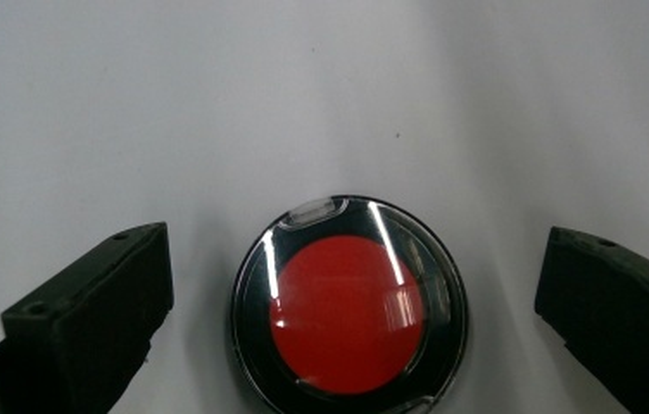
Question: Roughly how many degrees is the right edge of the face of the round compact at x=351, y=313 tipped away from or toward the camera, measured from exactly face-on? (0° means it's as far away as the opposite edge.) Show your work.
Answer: Normal (right, down, forward): (0.04, -0.22, -0.97)
Result: Away by 6°

